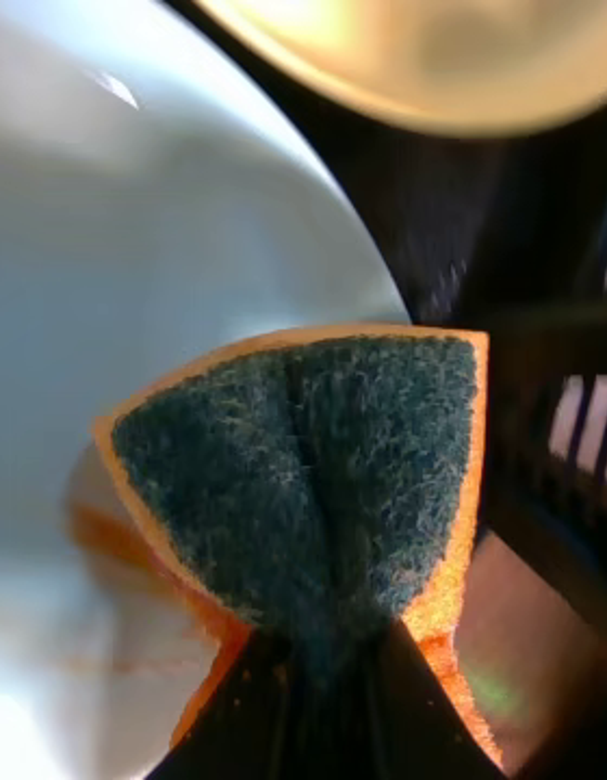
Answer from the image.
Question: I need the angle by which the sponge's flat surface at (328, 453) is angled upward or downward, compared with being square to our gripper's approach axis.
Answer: Up by 34°.

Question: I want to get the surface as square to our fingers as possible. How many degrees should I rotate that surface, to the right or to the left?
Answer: Turn it left by 7°.

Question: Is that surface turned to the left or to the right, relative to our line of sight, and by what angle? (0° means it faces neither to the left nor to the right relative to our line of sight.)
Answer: Right by 6°.

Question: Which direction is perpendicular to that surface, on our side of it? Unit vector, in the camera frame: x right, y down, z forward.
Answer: [0.07, -0.14, -0.99]

